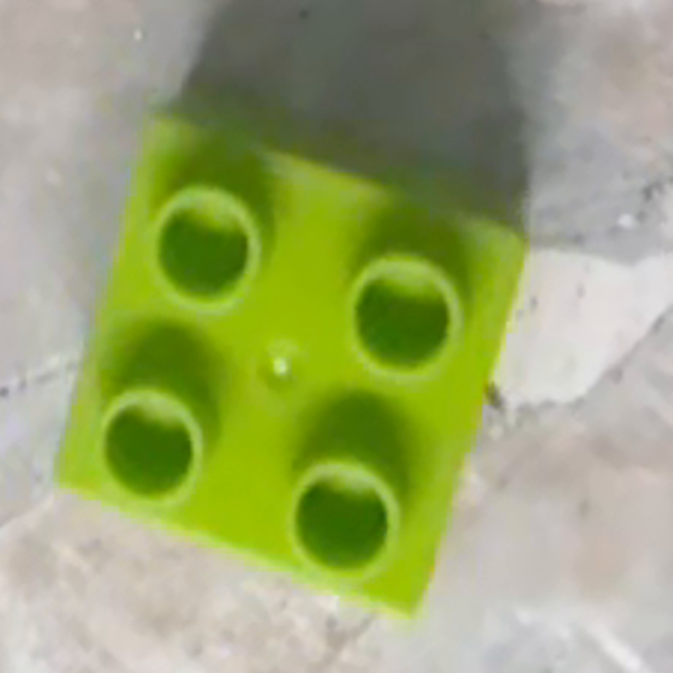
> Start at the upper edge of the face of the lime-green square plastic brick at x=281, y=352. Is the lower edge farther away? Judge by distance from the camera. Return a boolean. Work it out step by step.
Normal (right, down, forward): x=-0.02, y=0.24, z=-0.97
Result: true
